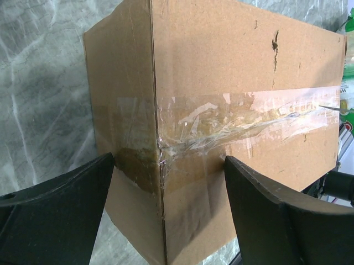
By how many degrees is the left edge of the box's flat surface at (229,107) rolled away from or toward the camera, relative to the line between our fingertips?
38° toward
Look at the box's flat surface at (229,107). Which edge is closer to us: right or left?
left
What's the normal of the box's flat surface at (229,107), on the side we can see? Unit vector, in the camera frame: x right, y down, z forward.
(0.61, 0.12, -0.79)
